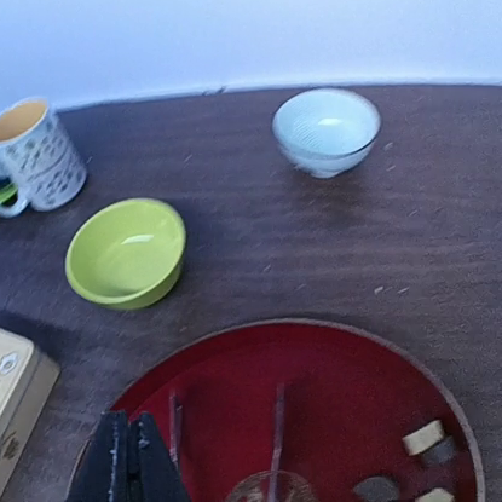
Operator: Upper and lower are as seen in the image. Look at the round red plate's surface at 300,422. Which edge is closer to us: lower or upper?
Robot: Lower
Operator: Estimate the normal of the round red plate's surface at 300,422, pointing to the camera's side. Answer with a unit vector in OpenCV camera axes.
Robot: [-0.10, -0.56, -0.82]
